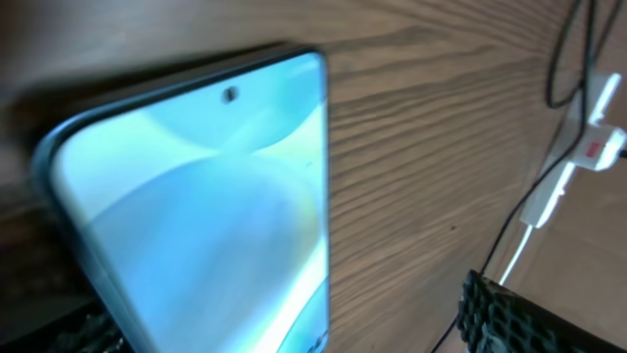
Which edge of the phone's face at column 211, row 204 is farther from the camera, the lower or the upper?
The lower edge
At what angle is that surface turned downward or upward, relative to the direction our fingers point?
Downward by 3 degrees
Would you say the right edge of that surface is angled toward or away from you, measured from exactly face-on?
Away from me
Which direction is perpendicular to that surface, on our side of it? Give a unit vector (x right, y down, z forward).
[0.71, 0.35, -0.62]
